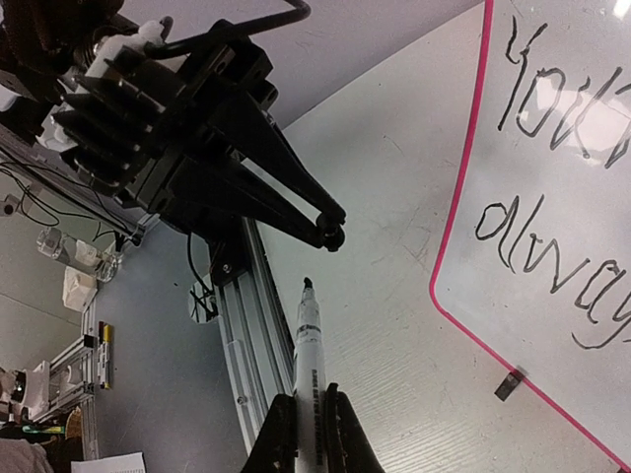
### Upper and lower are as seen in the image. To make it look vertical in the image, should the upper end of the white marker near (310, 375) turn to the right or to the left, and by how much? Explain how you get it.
Ends: upper (309, 278); lower (310, 472)
Result: 0°.

